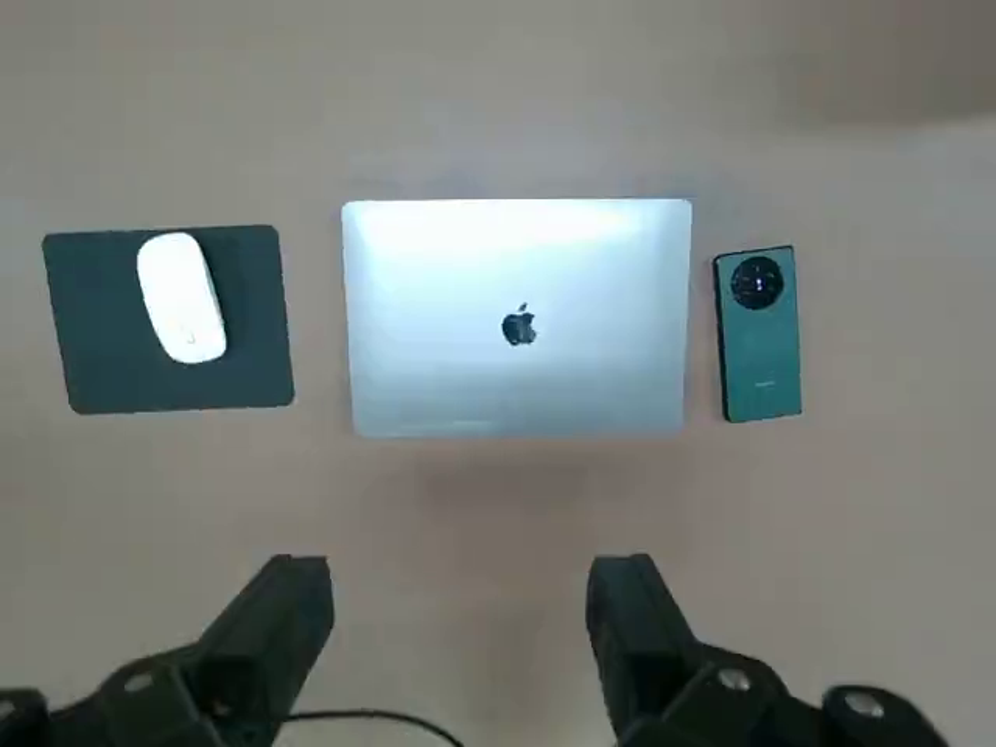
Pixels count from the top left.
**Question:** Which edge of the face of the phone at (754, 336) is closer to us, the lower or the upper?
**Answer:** upper

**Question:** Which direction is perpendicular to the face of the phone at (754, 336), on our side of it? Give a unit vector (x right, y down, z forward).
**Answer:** (0.00, 0.19, -0.98)

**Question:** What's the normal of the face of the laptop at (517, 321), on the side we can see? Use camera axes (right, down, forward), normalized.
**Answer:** (0.00, 0.18, -0.98)

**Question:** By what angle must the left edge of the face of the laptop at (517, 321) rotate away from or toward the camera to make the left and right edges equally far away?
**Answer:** turn it 2 degrees away from the camera

